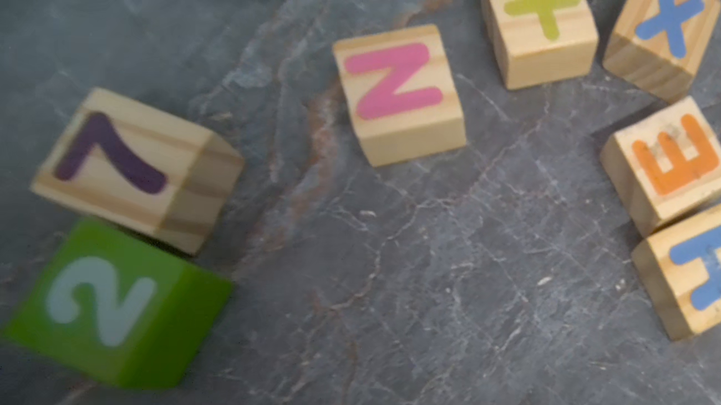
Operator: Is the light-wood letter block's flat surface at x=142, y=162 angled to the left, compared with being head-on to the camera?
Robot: Yes
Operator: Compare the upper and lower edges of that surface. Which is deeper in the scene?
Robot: The upper edge
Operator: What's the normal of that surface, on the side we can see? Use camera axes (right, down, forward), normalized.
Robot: x=-0.28, y=-0.42, z=-0.86
